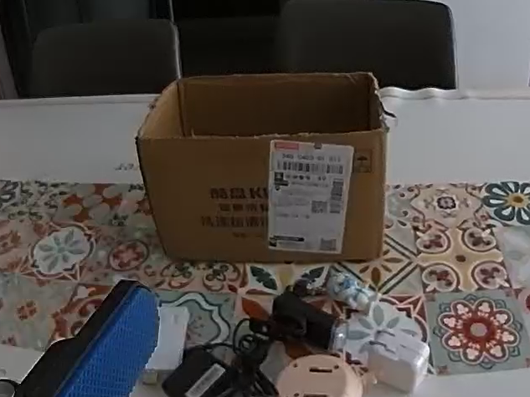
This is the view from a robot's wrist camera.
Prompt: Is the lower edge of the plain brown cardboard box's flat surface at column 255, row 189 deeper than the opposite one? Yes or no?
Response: Yes.

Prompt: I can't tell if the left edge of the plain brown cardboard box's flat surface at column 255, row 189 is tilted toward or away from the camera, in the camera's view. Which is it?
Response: Away.

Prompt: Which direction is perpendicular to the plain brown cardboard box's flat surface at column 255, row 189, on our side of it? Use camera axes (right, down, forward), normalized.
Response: x=-0.13, y=0.58, z=-0.80

